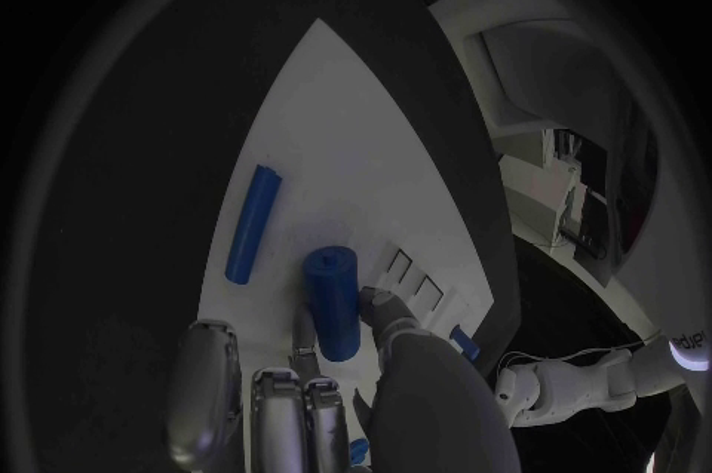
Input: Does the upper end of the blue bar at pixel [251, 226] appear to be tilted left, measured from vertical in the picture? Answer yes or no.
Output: No.
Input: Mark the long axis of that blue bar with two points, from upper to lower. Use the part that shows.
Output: [271, 169] and [235, 283]
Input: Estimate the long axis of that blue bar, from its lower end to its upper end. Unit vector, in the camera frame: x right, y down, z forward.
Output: x=0.49, y=-0.87, z=0.01
